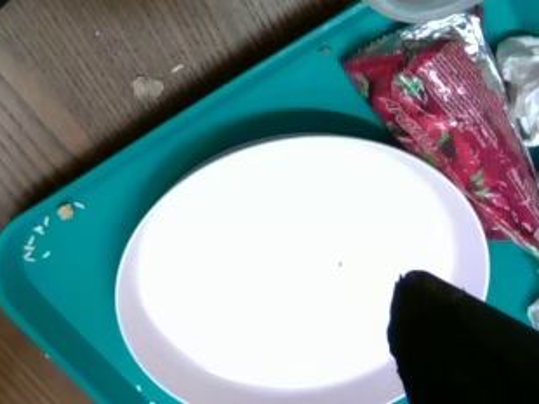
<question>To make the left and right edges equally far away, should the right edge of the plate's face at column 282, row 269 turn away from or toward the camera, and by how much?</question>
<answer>turn it 15° toward the camera</answer>
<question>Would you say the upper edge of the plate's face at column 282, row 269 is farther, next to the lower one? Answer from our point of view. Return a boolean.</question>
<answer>false</answer>
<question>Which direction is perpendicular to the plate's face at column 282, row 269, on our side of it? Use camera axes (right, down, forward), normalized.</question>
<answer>x=0.19, y=0.55, z=-0.81</answer>
